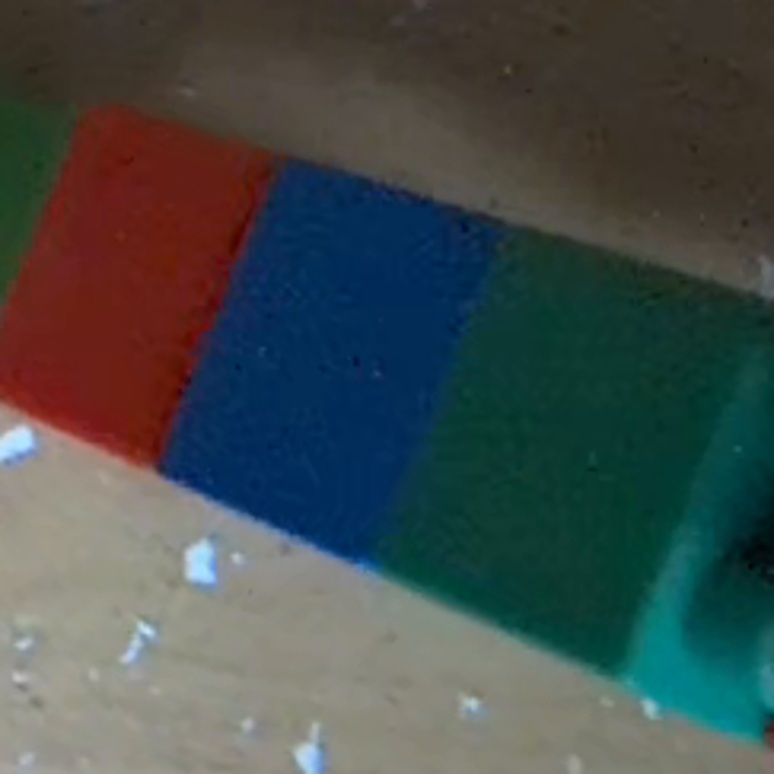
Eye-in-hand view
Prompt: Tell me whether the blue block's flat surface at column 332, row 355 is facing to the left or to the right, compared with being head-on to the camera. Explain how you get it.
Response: Normal (right, down, forward): [-0.52, -0.22, -0.82]
Result: Left

